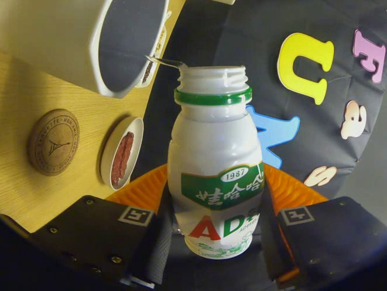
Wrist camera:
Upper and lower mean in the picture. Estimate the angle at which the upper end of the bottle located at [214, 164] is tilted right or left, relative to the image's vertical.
4° left.

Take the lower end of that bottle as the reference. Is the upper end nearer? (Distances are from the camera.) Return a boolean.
True

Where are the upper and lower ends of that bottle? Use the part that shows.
[208, 65] and [222, 259]

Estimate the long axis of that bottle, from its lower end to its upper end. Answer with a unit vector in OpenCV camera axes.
[-0.06, -0.96, -0.28]

